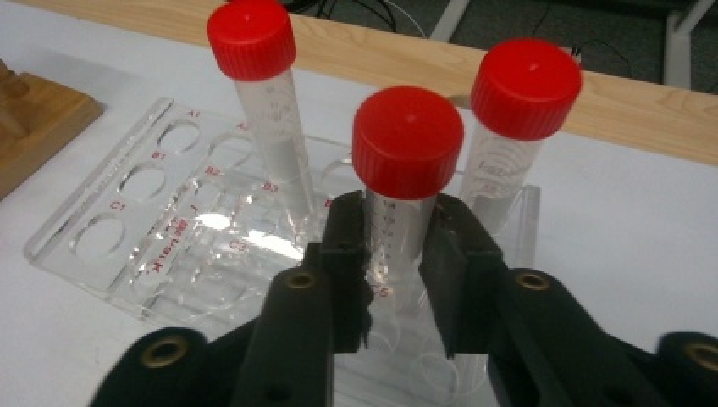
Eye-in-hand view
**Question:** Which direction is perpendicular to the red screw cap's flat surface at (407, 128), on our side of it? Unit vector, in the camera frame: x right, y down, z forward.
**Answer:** [0.03, -0.49, -0.87]

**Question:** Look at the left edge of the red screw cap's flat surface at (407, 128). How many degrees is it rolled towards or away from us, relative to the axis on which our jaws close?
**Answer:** Towards by 1°.

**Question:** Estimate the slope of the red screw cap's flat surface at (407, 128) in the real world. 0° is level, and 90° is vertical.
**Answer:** 5°.

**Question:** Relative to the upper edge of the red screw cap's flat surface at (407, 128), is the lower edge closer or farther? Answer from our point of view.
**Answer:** Closer.

